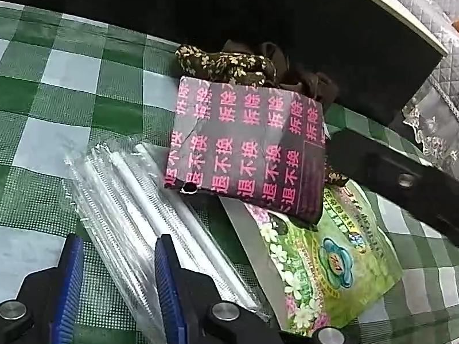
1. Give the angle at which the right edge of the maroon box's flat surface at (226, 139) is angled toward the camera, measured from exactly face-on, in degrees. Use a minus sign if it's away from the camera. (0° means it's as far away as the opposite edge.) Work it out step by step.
Normal (right, down, forward): (0.25, -0.21, -0.95)
Result: -14
